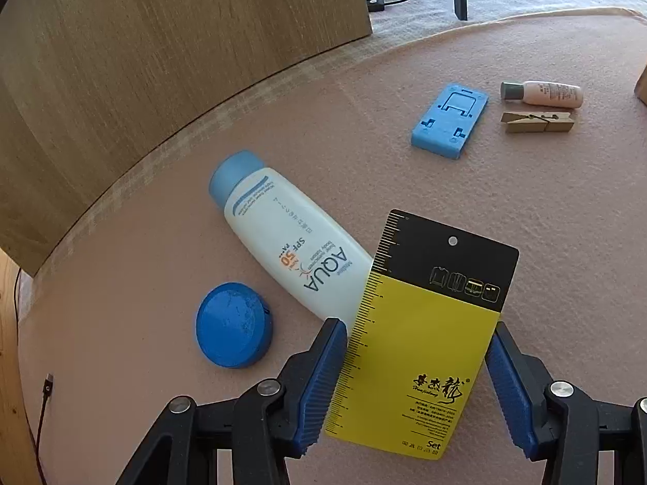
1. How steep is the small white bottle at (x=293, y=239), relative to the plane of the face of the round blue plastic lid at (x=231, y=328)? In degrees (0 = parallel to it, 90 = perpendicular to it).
3°
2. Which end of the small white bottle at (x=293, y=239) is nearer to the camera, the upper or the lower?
Lower
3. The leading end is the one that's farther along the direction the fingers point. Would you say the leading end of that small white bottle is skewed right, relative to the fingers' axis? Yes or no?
No
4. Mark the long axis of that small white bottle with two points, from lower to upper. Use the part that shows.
(x=365, y=316) and (x=227, y=158)
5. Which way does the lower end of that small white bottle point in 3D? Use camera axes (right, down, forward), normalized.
(0.63, 0.65, -0.43)
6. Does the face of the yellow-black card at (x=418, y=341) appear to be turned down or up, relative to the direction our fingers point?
Up
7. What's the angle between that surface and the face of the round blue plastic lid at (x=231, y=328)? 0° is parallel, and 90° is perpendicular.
20°
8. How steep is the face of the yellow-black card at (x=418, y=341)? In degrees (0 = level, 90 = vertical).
22°
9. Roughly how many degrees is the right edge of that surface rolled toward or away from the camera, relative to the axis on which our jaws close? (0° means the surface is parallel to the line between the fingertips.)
5° toward
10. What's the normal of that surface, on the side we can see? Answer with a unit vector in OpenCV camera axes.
(-0.35, -0.05, -0.94)
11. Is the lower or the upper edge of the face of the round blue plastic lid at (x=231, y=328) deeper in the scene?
Upper
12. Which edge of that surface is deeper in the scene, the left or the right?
Left
